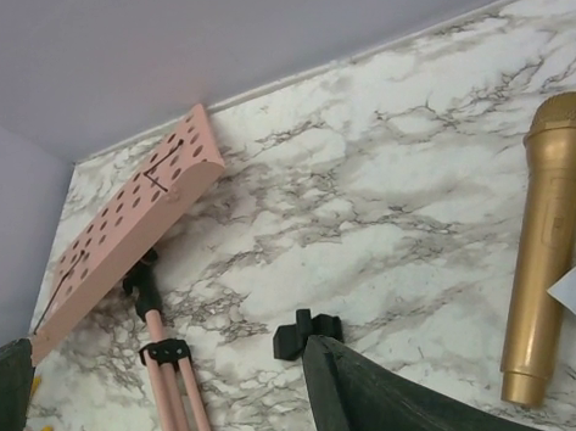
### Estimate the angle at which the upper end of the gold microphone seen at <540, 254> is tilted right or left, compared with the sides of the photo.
Right by 5°

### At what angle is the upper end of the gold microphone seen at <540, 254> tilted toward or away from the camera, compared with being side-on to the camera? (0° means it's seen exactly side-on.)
Away by 18°

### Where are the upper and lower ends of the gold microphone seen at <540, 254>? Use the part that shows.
<552, 95> and <528, 406>

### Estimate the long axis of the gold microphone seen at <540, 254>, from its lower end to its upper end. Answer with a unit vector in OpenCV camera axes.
[0.14, -0.94, 0.32]

